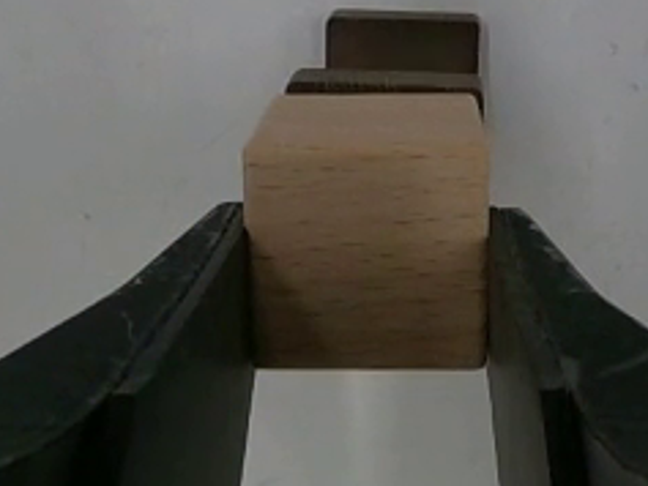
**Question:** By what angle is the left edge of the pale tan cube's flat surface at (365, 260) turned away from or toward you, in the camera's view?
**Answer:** 3° away

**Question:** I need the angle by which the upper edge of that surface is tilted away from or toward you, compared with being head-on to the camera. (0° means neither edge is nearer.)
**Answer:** 21° toward

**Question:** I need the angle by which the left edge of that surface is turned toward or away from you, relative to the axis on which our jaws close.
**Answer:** 1° away

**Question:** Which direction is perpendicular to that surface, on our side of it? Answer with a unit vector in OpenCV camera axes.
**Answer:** (-0.09, 0.34, -0.93)

